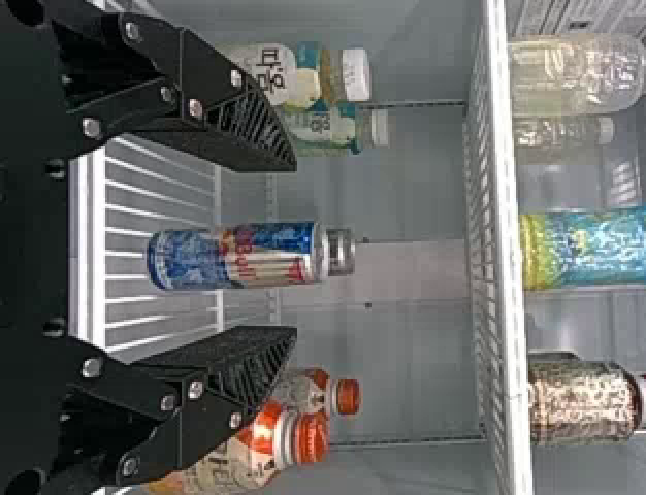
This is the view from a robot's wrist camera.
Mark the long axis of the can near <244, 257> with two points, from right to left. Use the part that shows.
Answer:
<328, 252> and <147, 262>
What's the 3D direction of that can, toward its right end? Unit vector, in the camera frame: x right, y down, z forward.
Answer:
[0.98, -0.06, -0.20]
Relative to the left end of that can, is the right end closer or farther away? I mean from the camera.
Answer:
Closer.
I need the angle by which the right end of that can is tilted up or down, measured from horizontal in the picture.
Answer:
Up by 3 degrees.
